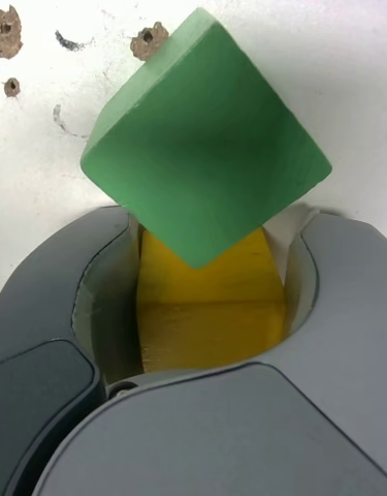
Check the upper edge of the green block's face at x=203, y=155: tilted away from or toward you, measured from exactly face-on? toward me
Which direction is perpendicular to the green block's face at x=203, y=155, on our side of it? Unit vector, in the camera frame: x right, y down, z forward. x=0.07, y=0.55, z=-0.83
